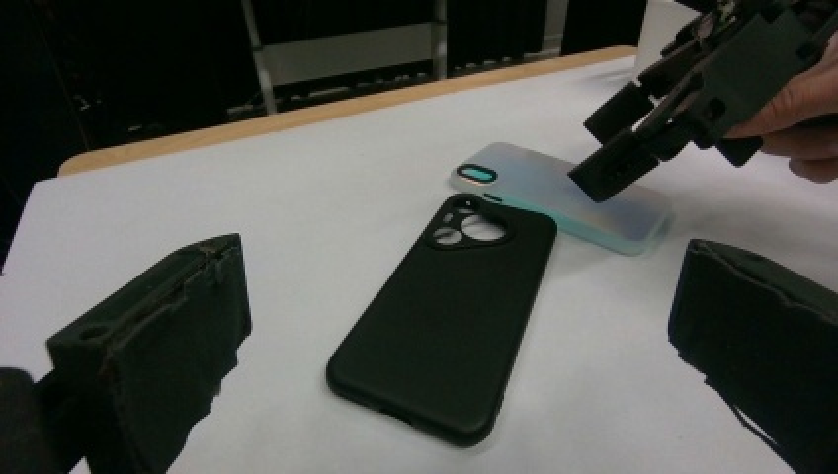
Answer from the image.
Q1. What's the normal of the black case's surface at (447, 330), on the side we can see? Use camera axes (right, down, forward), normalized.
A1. [-0.01, -0.79, -0.62]

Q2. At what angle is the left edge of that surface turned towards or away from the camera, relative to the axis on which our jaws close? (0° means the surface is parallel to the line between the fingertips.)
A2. Away by 1°.

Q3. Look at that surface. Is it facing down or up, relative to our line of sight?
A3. Up.

